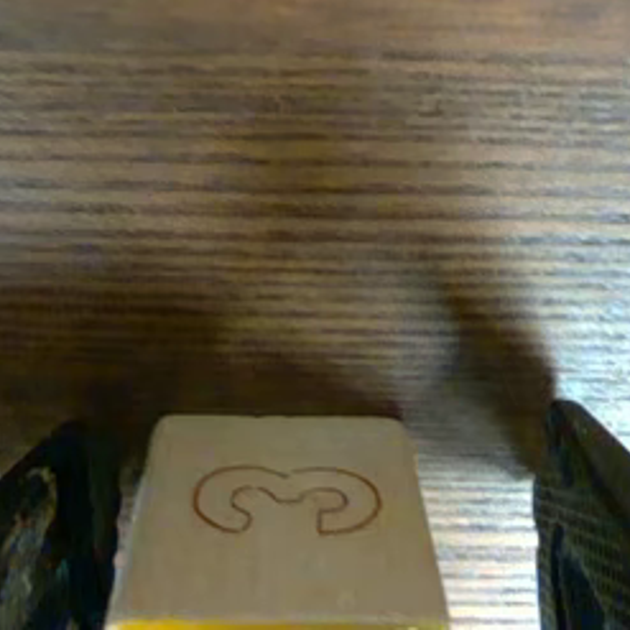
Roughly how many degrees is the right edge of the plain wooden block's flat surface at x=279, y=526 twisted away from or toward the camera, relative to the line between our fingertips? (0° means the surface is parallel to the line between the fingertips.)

0°.

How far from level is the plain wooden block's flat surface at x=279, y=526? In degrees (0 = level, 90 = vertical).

89°.

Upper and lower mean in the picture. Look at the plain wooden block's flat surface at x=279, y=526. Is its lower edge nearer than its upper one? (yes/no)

Yes.

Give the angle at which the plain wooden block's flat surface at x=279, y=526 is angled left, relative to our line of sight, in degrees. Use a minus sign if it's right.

-1

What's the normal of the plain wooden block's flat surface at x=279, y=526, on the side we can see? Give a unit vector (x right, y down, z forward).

[0.03, -0.88, -0.47]

